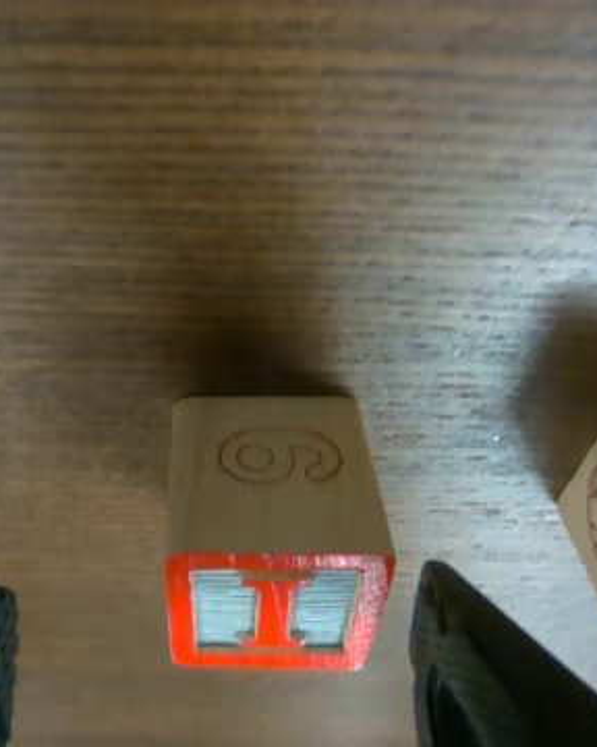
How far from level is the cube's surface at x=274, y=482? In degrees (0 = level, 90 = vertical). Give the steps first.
Normal (right, down, forward): x=0.07, y=-0.75, z=-0.65
Up: x=0.09, y=0.64, z=-0.76
Result: 88 degrees
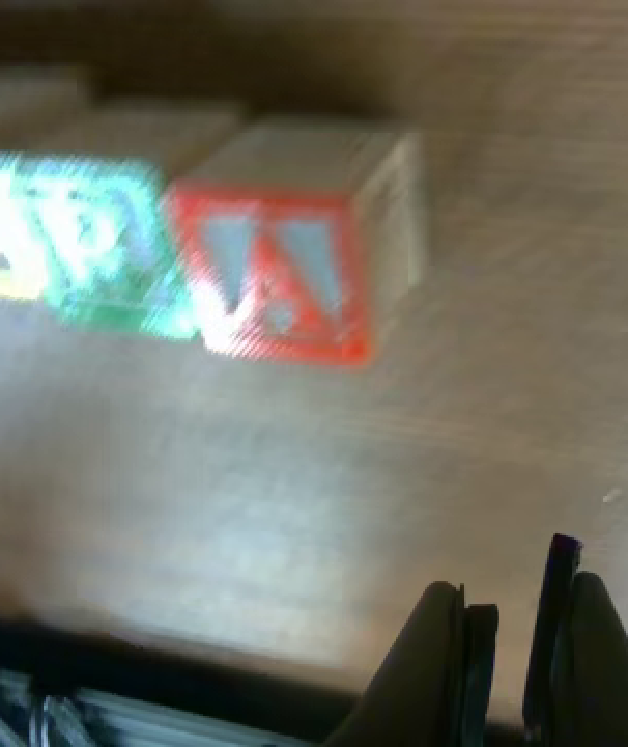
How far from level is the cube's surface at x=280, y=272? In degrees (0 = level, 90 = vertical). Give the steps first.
Normal (right, down, forward): x=-0.36, y=0.61, z=-0.71
Up: x=-0.38, y=0.61, z=-0.69
Result: 2 degrees
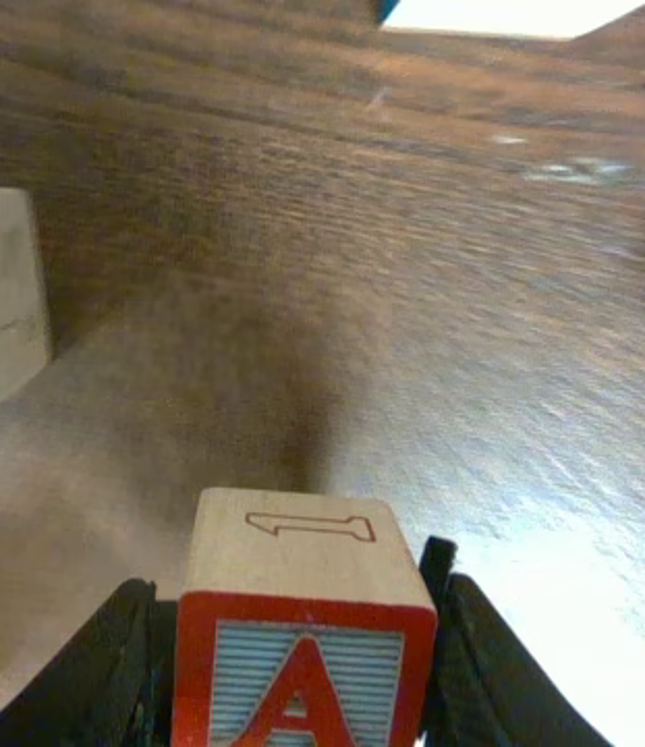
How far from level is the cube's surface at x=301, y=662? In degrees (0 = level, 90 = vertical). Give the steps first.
Normal (right, down, forward): x=0.11, y=0.19, z=-0.98
Up: x=0.10, y=0.24, z=-0.97
Result: 3 degrees
